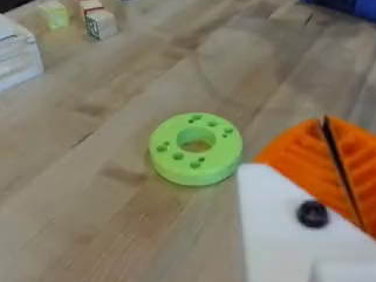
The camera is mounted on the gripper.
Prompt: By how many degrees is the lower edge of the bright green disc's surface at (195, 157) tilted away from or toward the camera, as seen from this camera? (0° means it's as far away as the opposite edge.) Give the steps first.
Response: Normal (right, down, forward): (-0.02, -0.74, -0.67)
Result: Toward by 45°.

